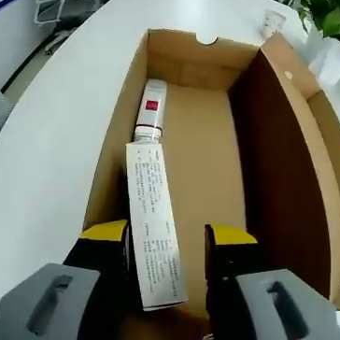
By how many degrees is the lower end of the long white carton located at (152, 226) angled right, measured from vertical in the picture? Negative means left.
8
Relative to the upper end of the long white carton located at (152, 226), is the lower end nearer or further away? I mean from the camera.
Nearer.
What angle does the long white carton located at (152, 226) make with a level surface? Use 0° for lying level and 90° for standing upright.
7 degrees.
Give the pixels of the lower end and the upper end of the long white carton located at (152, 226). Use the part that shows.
(166, 308) and (143, 141)
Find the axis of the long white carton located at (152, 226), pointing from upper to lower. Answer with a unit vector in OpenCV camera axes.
(0.16, 0.83, -0.53)
